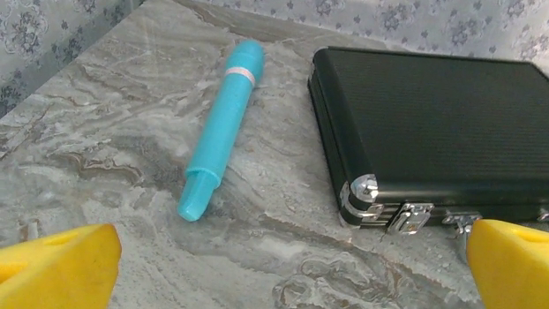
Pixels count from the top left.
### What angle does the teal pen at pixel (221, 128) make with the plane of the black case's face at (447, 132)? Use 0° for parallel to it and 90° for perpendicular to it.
3 degrees

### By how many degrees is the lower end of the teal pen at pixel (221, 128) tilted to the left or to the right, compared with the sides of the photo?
21 degrees left

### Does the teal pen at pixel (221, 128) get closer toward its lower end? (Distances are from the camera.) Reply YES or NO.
YES

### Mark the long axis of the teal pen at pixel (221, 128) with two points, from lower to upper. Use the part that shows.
(186, 220) and (254, 41)

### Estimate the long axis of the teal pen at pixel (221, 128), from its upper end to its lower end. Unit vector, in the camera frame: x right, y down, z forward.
(-0.17, 0.77, -0.61)

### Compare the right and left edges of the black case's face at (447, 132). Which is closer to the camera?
left

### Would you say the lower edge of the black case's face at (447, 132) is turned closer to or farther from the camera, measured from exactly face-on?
closer

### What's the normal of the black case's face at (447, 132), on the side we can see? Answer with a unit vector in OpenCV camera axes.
(0.12, -0.65, -0.75)

